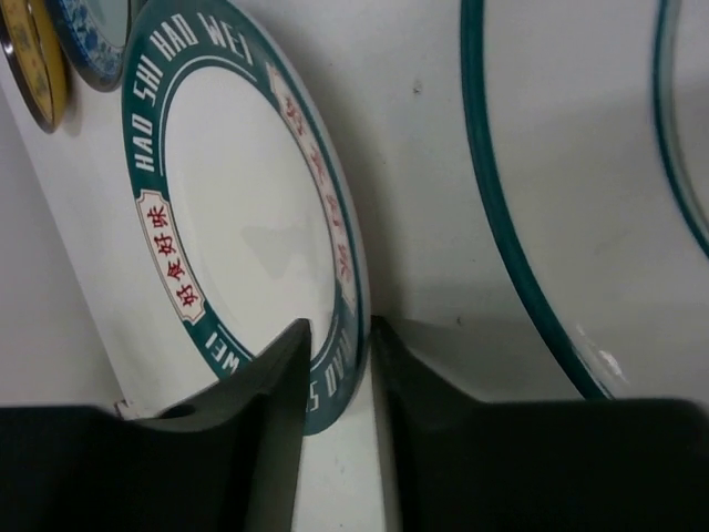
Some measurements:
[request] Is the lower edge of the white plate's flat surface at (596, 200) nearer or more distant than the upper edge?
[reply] More distant.
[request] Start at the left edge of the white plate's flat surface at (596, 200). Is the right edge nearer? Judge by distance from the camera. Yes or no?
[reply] Yes.
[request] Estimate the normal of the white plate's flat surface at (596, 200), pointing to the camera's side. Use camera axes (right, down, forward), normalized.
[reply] (-0.72, 0.31, -0.62)
